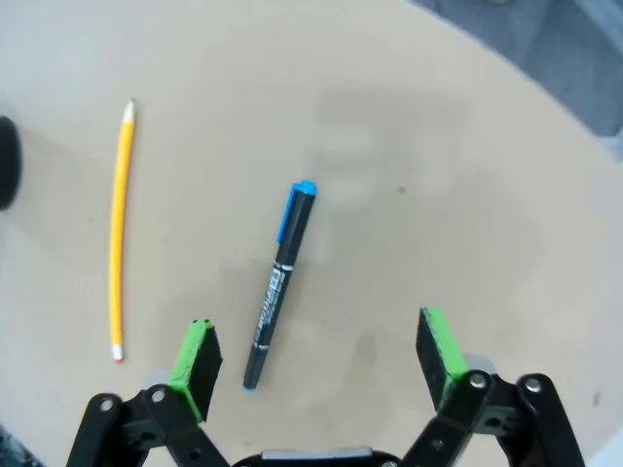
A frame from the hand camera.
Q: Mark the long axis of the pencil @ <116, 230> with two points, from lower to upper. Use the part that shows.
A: <118, 362> and <132, 99>
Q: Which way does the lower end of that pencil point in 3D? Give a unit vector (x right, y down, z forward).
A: x=-0.20, y=0.96, z=0.22
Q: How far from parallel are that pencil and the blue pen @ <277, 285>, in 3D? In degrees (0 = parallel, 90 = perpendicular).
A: 5 degrees
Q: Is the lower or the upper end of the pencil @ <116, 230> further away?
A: lower
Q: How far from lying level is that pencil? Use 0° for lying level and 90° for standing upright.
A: 0 degrees
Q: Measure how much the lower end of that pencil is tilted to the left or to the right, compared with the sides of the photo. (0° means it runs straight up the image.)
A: 3 degrees left
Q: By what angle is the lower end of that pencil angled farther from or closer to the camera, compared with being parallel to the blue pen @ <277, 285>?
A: 2 degrees closer
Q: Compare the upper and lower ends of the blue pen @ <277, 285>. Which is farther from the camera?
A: lower
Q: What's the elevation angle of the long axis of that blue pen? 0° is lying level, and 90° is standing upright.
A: 1 degree
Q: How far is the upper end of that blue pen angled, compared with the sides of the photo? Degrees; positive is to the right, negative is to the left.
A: 16
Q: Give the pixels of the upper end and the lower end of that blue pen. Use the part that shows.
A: <307, 181> and <248, 389>
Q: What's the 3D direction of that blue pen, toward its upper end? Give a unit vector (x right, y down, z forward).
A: x=0.28, y=-0.94, z=-0.20
